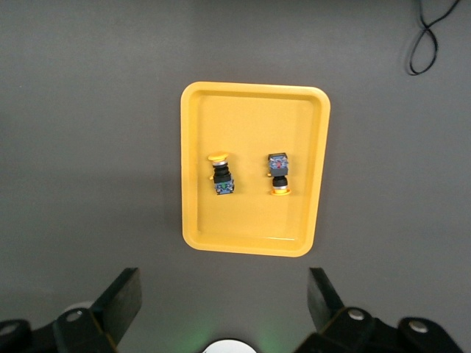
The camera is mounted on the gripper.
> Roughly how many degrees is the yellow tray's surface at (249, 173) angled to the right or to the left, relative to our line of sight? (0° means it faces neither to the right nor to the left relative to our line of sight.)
to the left by 2°
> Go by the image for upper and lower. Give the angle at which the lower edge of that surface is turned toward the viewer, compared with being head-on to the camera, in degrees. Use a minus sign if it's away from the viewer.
-15
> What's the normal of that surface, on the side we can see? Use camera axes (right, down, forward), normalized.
[-0.08, 0.27, -0.96]
